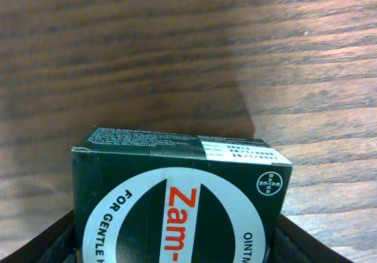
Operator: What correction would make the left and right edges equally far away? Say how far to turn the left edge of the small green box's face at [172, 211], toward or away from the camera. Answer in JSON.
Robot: {"turn": "away", "degrees": 4}
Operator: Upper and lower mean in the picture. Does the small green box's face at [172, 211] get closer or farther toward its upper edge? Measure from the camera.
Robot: closer
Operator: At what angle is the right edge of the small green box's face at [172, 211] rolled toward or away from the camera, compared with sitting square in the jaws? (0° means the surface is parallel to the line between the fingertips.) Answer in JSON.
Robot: {"direction": "away", "degrees": 2}
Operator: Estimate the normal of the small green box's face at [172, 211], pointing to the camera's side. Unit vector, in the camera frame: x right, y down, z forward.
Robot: x=0.12, y=0.25, z=-0.96
